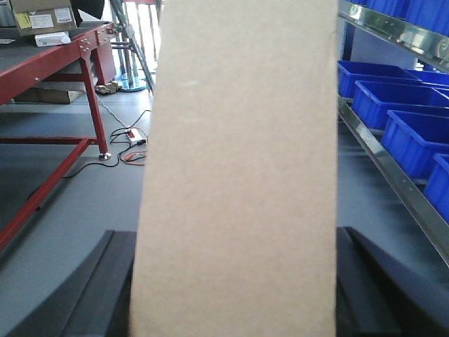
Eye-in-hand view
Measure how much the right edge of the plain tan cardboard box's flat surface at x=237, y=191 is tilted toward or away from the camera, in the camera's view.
0°.
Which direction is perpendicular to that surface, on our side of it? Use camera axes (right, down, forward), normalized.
[-0.03, -0.11, -0.99]
